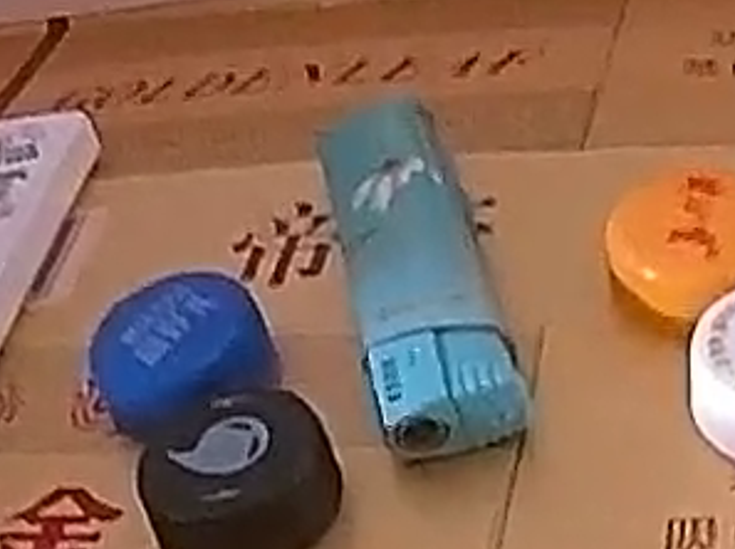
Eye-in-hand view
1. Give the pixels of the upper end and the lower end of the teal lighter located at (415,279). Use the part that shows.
(369,104) and (462,454)
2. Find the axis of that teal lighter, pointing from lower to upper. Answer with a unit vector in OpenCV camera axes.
(-0.14, -0.62, 0.77)
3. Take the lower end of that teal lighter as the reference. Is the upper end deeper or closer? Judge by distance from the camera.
Deeper.
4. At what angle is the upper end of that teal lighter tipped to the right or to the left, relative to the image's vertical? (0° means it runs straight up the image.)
15° left.
